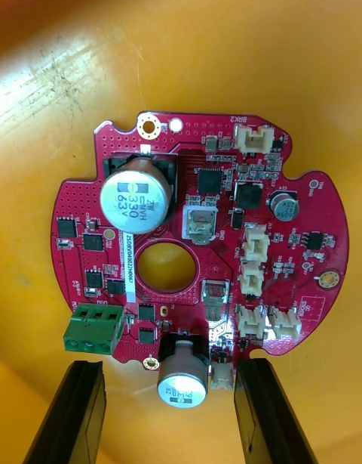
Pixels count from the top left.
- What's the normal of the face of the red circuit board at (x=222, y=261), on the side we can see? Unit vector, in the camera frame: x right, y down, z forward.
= (-0.07, 0.41, -0.91)
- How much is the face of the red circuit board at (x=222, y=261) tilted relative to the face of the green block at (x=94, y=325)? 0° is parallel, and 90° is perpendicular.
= 82°
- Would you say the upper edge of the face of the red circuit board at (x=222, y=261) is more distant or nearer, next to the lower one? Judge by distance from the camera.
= nearer
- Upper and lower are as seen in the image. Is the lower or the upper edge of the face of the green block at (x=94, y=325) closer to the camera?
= the lower edge
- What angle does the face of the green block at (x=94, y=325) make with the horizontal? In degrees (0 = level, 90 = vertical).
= 83°
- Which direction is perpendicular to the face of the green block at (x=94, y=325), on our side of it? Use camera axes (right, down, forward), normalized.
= (0.05, -0.84, -0.53)
